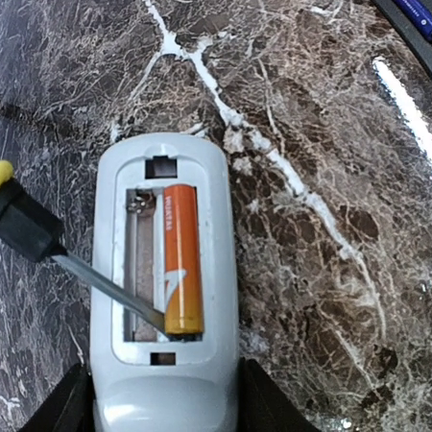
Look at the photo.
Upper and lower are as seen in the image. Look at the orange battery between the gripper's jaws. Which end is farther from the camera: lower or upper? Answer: Upper
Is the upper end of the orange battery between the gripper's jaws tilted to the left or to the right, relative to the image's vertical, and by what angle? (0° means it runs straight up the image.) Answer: 2 deg left
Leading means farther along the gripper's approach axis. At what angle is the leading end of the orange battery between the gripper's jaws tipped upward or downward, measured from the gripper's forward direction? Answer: 43 deg up
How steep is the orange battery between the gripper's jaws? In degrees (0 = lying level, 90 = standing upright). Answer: 9 deg
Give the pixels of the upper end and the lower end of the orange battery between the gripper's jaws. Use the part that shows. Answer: 179,184 and 184,336
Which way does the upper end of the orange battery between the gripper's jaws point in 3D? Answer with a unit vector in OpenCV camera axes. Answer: (-0.07, -0.93, 0.35)
